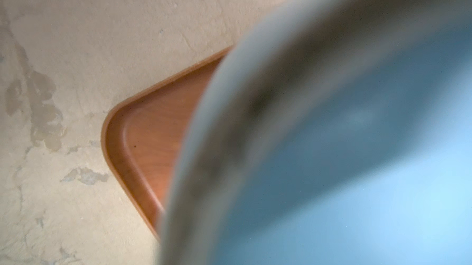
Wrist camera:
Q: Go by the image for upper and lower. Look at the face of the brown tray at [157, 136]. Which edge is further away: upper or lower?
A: Lower.
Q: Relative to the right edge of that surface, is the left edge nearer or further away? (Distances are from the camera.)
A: Further away.
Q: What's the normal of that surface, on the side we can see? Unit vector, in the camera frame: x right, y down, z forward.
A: (-0.08, 0.39, -0.92)
